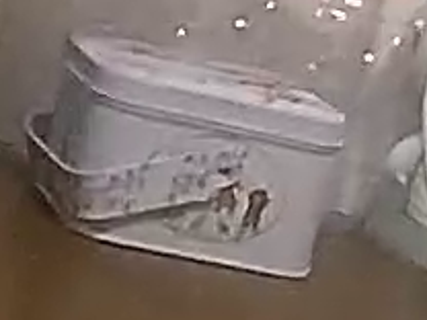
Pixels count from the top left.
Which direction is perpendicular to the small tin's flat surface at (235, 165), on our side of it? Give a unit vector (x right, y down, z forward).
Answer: x=0.34, y=0.21, z=-0.92
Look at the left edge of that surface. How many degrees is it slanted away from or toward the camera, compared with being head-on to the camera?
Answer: Toward by 21°.
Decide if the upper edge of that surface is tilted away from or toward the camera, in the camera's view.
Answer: Toward.
